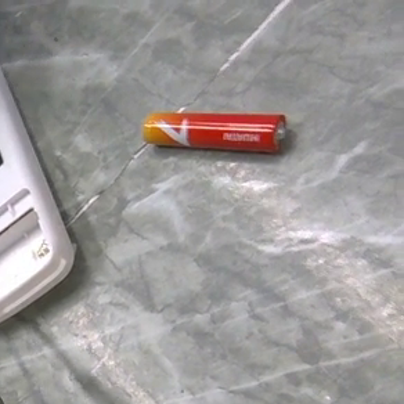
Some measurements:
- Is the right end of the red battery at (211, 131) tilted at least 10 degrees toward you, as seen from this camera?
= yes
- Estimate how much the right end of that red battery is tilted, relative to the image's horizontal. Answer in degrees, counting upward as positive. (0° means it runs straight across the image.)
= -3
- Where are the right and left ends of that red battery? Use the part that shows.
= (285, 134) and (142, 128)
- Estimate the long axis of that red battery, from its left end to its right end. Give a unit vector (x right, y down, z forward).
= (0.89, 0.16, -0.42)
